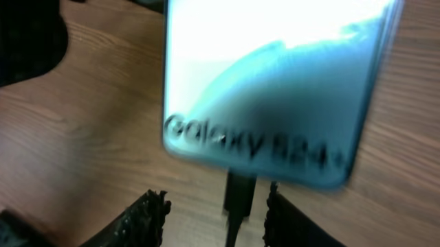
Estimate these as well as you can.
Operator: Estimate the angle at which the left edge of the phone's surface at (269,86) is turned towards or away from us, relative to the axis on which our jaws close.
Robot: Away by 22 degrees
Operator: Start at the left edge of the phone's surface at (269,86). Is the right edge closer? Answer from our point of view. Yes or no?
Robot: Yes
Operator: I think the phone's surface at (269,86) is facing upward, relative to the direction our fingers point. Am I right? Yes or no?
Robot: Yes
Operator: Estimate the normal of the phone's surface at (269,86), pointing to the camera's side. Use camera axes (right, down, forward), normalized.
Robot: [-0.37, 0.23, -0.90]
